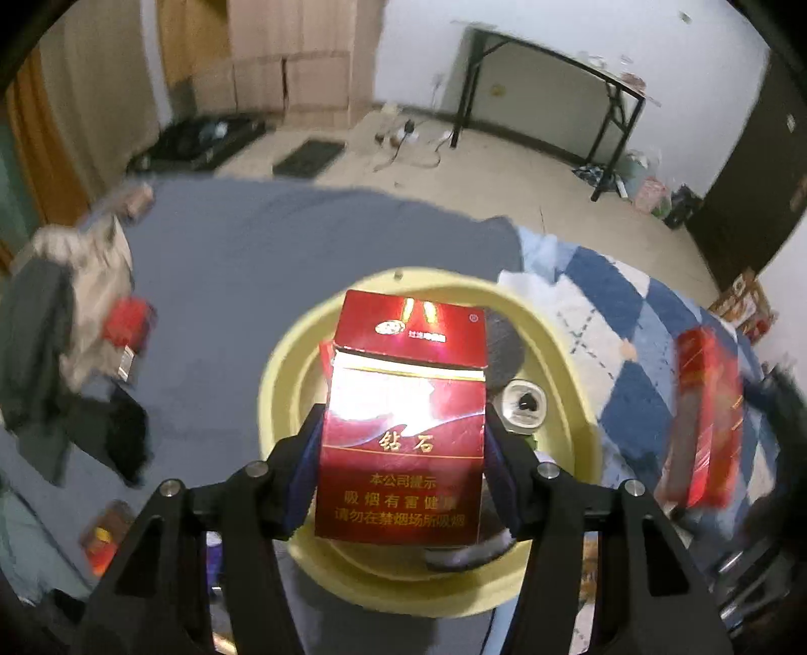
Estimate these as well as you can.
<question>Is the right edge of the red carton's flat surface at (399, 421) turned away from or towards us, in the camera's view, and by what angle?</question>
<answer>away by 5 deg</answer>
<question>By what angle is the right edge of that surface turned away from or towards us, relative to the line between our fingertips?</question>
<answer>away by 4 deg</answer>
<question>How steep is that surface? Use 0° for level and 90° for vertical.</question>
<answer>8 deg</answer>
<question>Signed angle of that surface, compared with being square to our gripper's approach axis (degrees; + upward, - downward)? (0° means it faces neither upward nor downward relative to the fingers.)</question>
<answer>34</answer>
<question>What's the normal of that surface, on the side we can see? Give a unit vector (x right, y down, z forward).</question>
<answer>(0.10, -0.33, -0.94)</answer>
